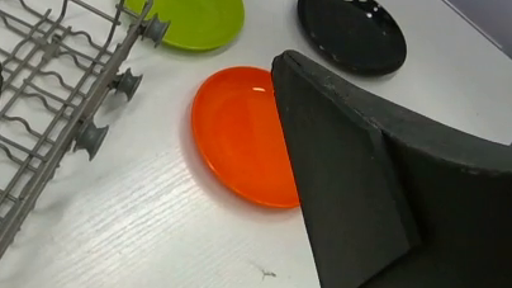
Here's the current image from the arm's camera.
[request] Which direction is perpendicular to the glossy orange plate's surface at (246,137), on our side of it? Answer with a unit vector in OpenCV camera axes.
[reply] [0.41, -0.46, -0.79]
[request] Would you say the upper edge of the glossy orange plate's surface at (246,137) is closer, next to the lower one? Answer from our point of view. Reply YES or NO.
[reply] NO
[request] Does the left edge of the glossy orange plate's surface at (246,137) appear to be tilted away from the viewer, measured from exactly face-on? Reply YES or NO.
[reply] NO
